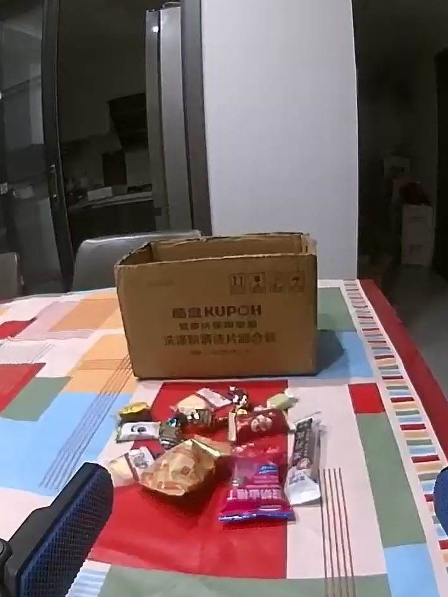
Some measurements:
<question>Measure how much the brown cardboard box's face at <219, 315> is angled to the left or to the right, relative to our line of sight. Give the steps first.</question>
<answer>Normal (right, down, forward): [-0.12, 0.35, -0.93]
Result: Left by 8°</answer>
